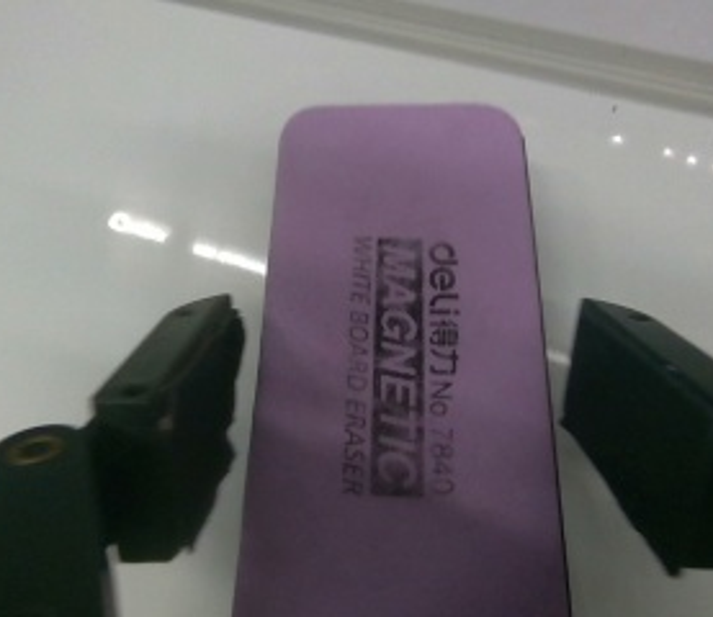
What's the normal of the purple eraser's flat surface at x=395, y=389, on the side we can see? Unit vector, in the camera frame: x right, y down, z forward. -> [-0.05, -0.33, -0.94]
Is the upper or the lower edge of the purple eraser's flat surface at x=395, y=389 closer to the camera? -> lower
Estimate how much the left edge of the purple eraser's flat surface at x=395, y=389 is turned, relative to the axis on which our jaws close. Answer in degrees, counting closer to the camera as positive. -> -4
